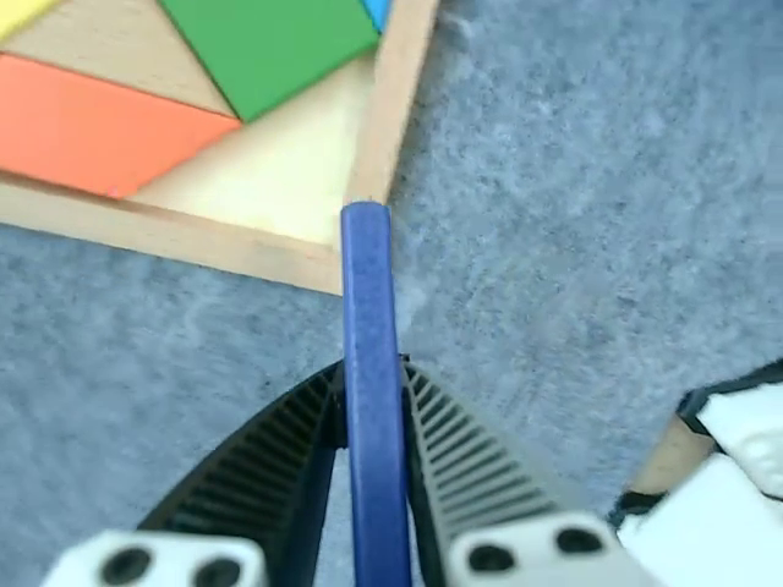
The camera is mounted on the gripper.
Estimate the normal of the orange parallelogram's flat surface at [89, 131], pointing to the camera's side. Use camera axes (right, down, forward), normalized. (0.04, 0.45, -0.89)
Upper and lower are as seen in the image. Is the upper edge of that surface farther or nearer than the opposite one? Nearer.
